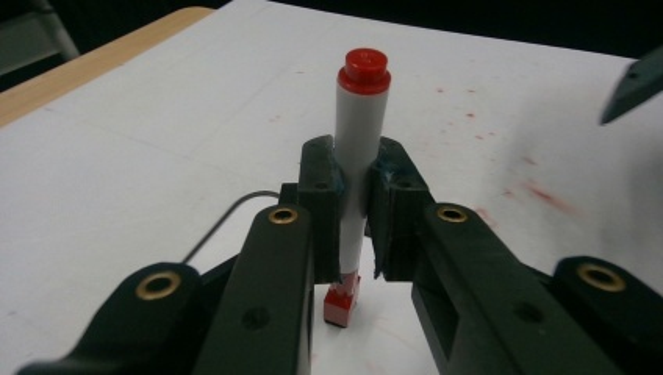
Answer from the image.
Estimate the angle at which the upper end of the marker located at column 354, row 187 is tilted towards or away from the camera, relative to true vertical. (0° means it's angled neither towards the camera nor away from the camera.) Away by 13°.
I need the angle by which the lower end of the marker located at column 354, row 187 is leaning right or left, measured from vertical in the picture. Left by 4°.
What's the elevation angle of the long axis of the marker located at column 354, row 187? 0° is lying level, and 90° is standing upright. 77°.
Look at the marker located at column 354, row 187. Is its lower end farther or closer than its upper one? Farther.
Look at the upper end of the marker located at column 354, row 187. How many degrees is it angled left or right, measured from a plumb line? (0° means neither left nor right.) Right by 1°.
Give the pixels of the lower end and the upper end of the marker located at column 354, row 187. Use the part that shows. column 344, row 326 and column 365, row 48
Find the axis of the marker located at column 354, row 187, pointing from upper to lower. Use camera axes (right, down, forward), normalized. [-0.02, 0.83, 0.56]
